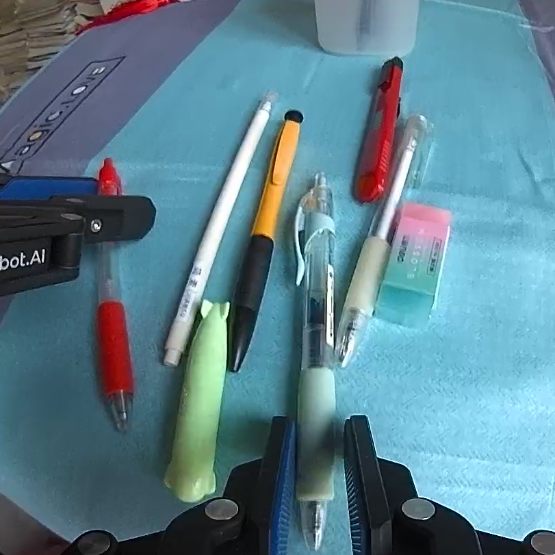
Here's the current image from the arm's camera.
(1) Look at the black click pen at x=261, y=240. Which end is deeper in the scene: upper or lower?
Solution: upper
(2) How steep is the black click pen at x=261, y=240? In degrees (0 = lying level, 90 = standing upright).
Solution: 1 degree
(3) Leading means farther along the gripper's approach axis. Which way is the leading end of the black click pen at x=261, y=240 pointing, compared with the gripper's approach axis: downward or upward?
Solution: up
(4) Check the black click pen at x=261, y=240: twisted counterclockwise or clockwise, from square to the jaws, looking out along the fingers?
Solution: CW
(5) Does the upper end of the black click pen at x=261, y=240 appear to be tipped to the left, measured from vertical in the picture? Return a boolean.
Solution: false
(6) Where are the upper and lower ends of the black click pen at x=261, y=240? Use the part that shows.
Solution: x=295, y=110 and x=233, y=372
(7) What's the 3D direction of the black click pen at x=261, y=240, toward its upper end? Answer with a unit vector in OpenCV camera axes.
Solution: (0.17, -0.85, 0.49)
